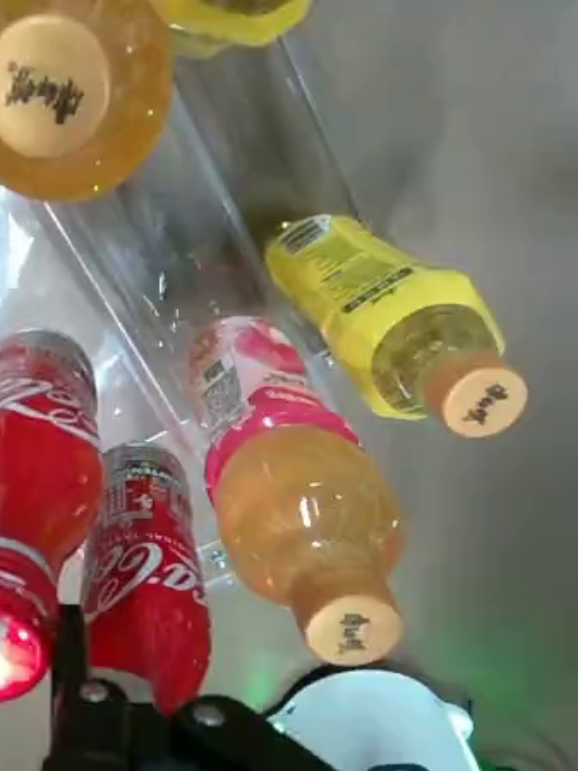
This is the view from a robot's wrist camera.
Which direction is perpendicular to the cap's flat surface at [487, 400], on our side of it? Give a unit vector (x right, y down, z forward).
(0.21, 0.38, -0.90)

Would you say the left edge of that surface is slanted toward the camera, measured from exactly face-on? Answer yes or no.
Yes

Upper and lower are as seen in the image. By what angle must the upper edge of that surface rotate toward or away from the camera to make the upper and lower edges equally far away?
Turn it away from the camera by 26 degrees

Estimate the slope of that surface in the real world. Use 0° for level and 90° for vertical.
3 degrees

